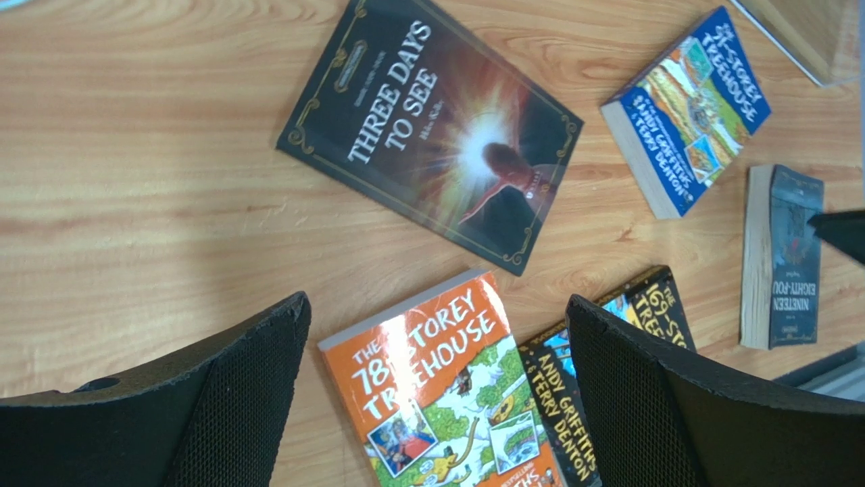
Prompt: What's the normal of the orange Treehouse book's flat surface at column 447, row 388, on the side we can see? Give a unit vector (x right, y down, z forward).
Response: x=0.42, y=0.01, z=-0.91

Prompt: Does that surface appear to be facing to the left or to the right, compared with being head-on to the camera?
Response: right

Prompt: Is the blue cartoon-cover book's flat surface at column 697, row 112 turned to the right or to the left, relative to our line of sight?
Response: right

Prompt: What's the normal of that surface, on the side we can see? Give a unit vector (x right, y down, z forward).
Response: x=0.41, y=-0.01, z=-0.91

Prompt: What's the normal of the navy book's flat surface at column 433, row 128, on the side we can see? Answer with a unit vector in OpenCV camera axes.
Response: x=0.43, y=0.03, z=-0.90

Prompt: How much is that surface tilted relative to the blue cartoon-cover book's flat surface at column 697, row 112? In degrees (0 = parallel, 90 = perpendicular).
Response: 3°

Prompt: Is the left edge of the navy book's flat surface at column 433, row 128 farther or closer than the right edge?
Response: closer

